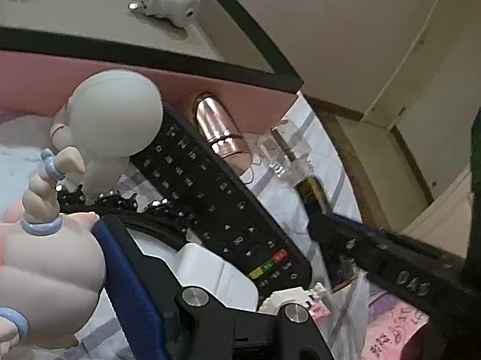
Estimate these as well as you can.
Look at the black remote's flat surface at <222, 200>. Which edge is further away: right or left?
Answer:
left
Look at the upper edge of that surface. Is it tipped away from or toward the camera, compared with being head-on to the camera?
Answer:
toward
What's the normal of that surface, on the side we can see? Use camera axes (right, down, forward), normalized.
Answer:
(-0.22, 0.31, -0.92)
